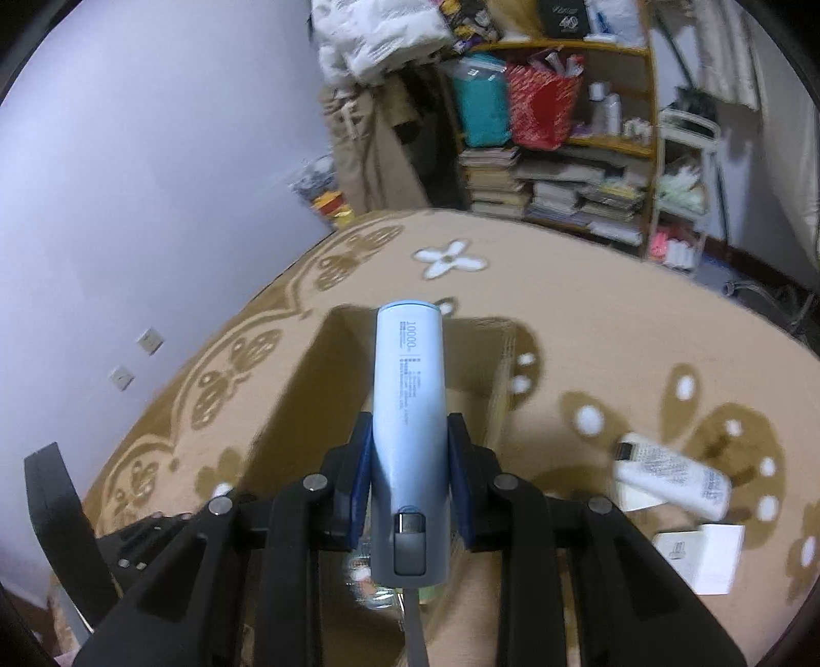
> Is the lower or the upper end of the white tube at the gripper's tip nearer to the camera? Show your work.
Ends: upper 410,301; lower 408,588
Axis, lower to upper (right, down, forward): (0.00, -0.86, 0.51)
Result: Lower
